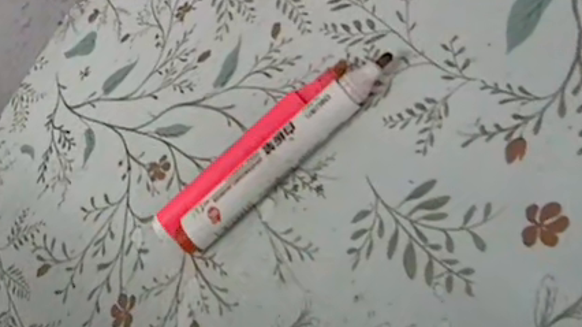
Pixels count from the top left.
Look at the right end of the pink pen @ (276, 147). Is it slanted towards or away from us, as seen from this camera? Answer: Towards us.
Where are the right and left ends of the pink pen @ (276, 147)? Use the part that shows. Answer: (387, 48) and (169, 243)
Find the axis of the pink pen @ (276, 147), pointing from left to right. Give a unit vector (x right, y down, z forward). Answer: x=0.74, y=-0.65, z=-0.17
